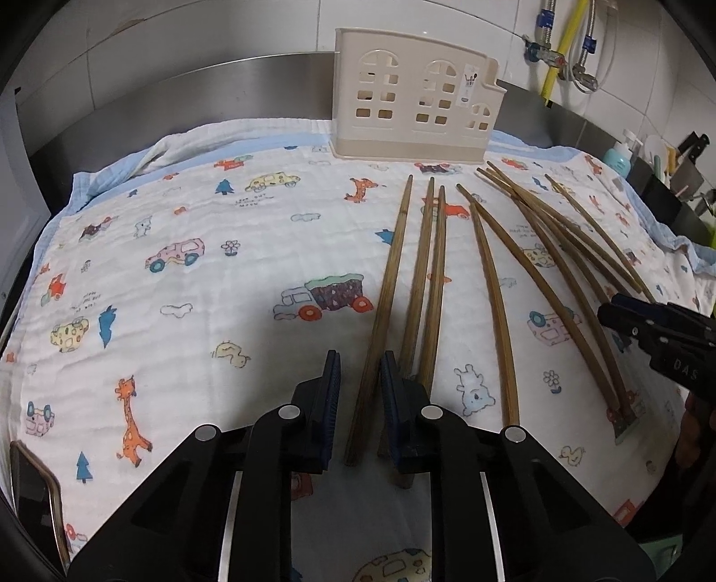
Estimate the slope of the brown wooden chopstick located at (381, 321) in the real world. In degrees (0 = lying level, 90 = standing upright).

0°.

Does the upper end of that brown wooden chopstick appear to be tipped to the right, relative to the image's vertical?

Yep.

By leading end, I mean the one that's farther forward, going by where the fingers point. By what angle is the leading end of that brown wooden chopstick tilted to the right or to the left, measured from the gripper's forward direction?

To the right by 15°.

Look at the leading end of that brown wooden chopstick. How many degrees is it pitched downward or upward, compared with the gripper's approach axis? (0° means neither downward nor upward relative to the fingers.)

Upward by 35°.

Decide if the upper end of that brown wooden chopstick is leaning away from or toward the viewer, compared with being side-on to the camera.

Away from the viewer.

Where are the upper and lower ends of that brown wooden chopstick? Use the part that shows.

(409, 174) and (349, 465)

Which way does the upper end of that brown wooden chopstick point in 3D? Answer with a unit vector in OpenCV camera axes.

x=0.22, y=-0.76, z=0.61

